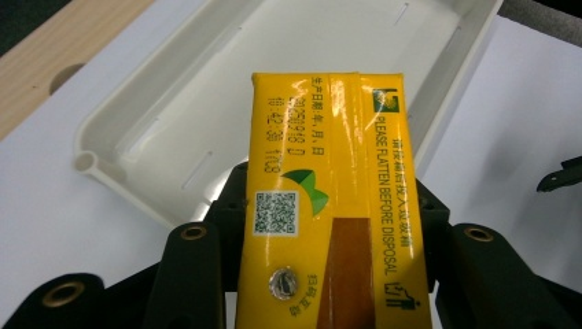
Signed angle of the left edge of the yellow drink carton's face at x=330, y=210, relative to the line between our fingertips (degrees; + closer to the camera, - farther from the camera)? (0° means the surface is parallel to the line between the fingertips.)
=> -1
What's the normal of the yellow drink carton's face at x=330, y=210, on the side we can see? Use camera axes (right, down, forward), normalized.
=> x=-0.01, y=-0.29, z=-0.96
